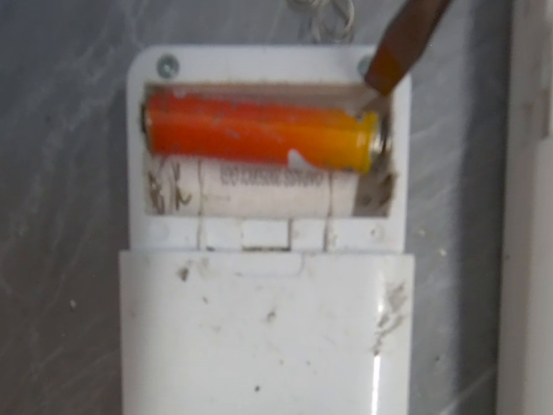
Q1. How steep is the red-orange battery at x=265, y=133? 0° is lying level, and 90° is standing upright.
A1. 6°.

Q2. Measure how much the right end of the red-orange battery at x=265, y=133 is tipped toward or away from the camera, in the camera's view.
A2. Toward the camera by 5°.

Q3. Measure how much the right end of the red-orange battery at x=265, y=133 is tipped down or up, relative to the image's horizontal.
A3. Down by 7°.

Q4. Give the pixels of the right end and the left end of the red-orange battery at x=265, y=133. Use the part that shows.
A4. x=385, y=149 and x=142, y=118

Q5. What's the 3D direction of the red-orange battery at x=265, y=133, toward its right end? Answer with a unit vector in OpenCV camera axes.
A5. [0.99, 0.12, -0.05]

